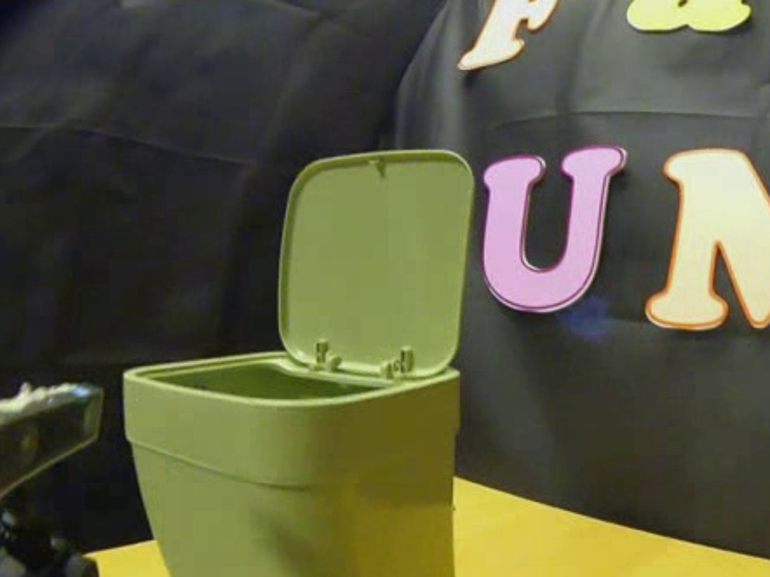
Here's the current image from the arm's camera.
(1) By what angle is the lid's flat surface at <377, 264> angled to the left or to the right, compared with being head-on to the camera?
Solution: 33 degrees left.
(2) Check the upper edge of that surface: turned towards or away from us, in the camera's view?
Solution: Away.
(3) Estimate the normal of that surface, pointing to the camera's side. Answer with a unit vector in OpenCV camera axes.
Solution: x=-0.52, y=-0.09, z=-0.85
